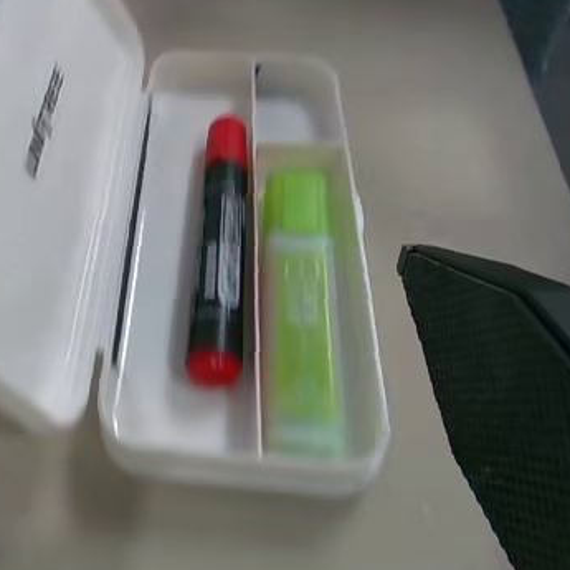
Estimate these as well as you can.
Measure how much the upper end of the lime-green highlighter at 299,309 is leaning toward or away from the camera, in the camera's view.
Away by 31°

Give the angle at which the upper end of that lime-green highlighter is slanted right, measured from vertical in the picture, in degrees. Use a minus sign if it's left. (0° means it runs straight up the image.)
-1

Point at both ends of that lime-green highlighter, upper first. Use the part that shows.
295,170 and 303,456

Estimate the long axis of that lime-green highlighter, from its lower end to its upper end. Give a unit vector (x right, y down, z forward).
x=0.00, y=-0.85, z=0.52

